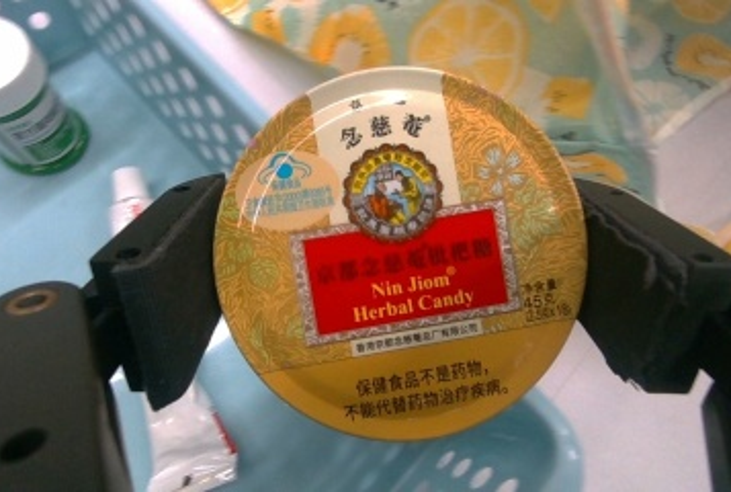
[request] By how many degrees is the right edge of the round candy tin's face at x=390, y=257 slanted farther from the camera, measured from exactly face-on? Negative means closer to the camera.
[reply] 5
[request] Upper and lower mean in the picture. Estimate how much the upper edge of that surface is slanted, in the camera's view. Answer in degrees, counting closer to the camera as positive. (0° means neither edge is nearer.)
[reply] 3
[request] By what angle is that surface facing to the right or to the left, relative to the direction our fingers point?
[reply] 2 degrees right.
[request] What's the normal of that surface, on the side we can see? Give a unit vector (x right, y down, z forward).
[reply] (0.03, 0.03, -1.00)
